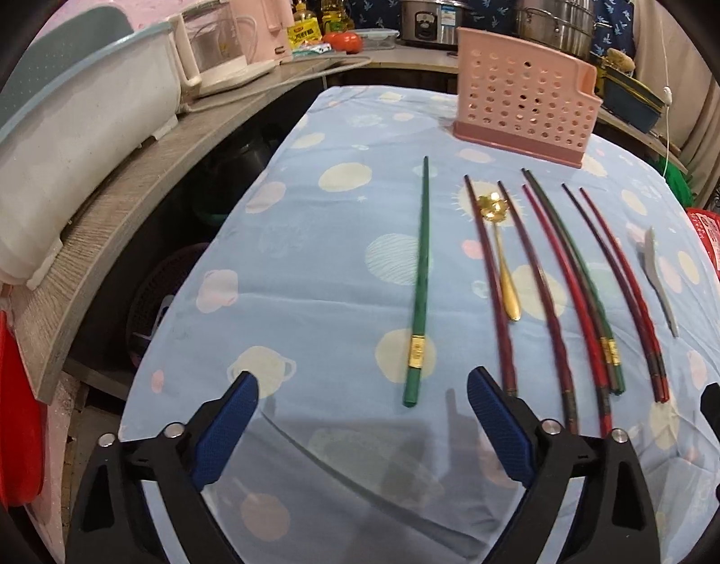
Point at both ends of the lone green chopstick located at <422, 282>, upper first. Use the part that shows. <425, 156> and <410, 407>
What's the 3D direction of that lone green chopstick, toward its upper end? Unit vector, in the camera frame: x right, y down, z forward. [0.18, -0.81, 0.56]
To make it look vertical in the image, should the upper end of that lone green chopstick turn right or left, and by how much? turn it left by 3°
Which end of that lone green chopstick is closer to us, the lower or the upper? lower
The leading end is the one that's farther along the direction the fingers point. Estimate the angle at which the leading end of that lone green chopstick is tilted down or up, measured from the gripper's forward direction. up by 42°
